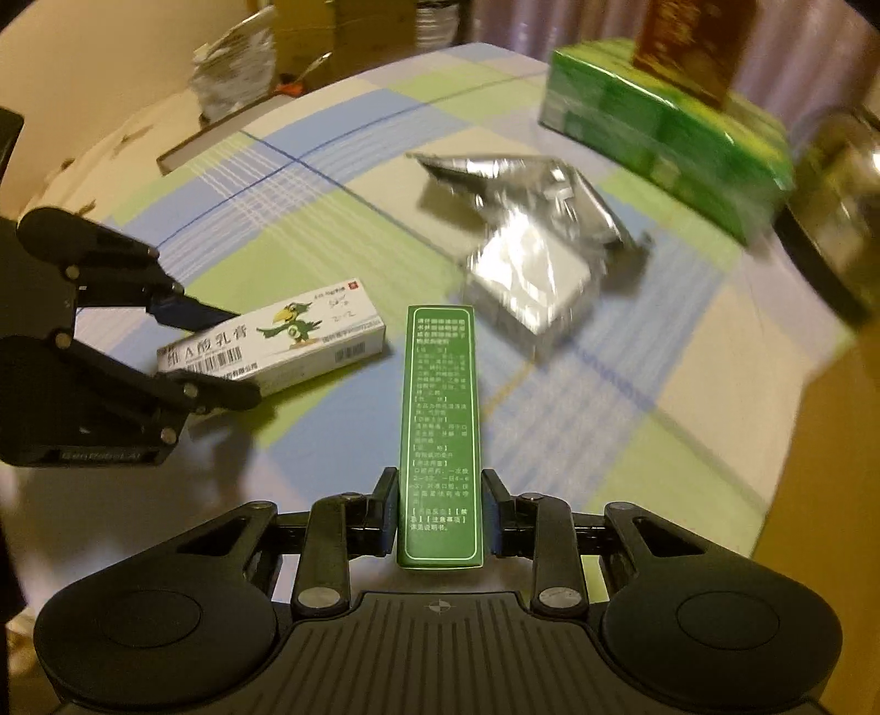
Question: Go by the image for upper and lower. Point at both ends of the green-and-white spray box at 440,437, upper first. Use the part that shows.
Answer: 440,305 and 440,568

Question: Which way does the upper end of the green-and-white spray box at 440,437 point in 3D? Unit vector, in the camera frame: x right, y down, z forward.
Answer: x=0.00, y=-0.86, z=0.52

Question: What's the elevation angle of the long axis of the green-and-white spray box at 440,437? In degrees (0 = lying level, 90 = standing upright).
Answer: 0 deg

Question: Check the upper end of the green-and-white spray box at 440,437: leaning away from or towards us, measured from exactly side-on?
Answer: away

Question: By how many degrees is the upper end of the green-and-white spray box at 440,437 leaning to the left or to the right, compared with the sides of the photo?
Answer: 0 deg

